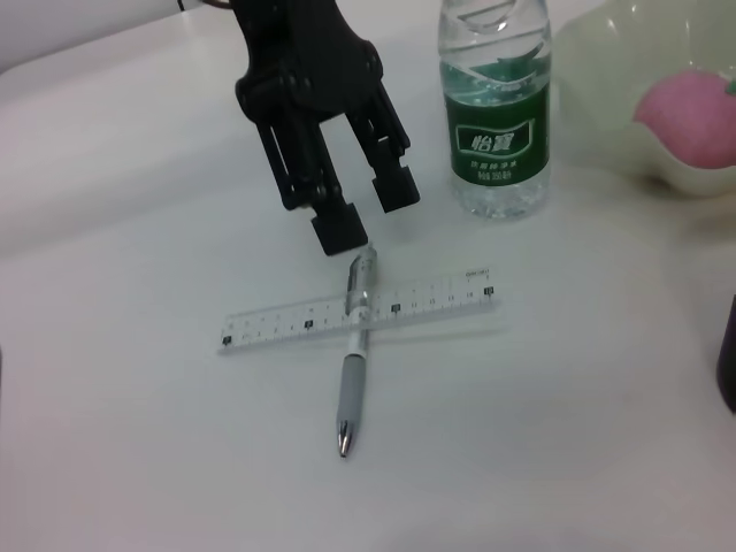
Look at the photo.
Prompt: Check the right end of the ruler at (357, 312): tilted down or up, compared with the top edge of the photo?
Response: up

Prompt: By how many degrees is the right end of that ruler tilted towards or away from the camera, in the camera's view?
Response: towards by 14 degrees

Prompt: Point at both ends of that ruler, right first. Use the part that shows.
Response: (494, 289) and (219, 335)

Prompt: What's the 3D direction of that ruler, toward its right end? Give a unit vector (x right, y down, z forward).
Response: (0.96, -0.17, -0.21)

